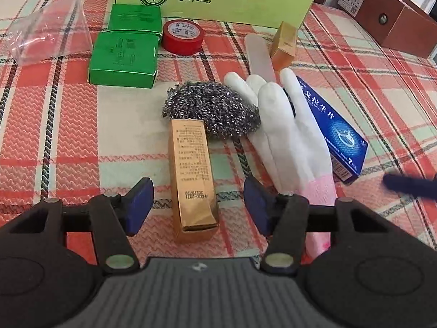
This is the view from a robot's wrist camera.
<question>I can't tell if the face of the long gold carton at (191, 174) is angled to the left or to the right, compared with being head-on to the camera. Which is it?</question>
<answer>right</answer>
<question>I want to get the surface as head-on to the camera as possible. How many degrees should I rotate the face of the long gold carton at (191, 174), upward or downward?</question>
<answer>turn it down by 30 degrees</answer>
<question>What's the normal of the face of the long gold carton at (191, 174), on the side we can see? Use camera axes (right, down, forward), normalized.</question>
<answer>x=0.26, y=-0.52, z=-0.81</answer>
